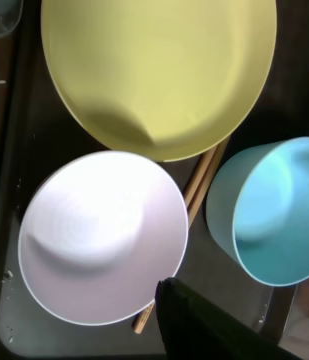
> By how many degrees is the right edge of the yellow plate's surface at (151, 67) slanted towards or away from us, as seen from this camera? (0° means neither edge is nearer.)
30° away.
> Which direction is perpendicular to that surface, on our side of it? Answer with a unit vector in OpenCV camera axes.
x=0.51, y=0.17, z=-0.84
